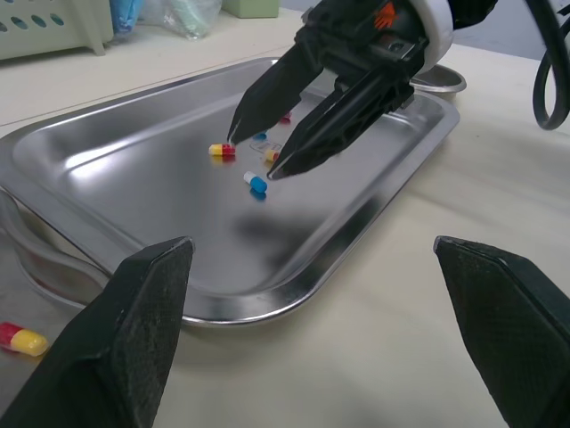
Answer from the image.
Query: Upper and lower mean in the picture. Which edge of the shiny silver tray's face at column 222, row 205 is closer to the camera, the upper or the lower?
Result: lower
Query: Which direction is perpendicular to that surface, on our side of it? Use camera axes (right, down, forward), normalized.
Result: x=0.07, y=-0.78, z=-0.62
